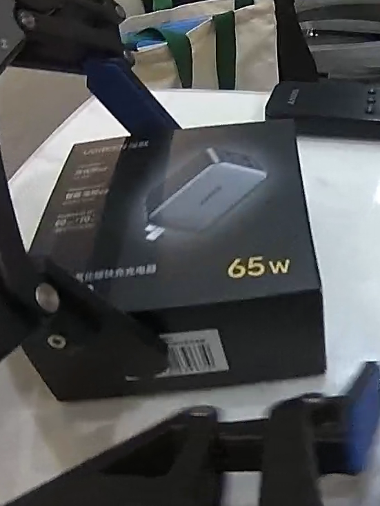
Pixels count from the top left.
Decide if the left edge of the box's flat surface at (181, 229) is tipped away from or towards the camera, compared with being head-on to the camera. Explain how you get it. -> Normal (right, down, forward): x=-0.17, y=-0.72, z=-0.67
Result: away
